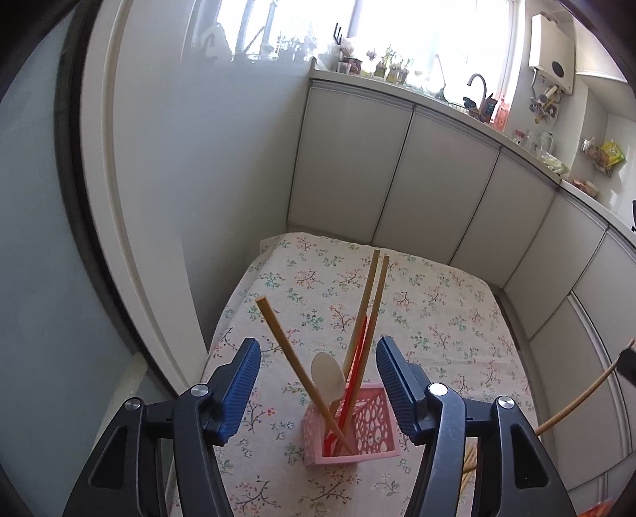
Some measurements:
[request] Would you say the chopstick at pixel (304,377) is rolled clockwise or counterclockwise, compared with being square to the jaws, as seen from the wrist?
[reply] CCW
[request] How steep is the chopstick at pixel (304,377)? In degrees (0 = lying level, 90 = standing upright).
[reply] 55 degrees
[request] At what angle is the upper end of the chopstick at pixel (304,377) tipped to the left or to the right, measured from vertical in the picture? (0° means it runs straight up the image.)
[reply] left by 31 degrees
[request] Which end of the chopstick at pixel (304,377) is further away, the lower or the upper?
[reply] lower
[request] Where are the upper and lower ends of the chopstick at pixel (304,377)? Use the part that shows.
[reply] (259,296) and (353,454)
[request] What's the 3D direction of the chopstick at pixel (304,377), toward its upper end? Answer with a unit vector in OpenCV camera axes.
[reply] (-0.34, -0.89, -0.29)
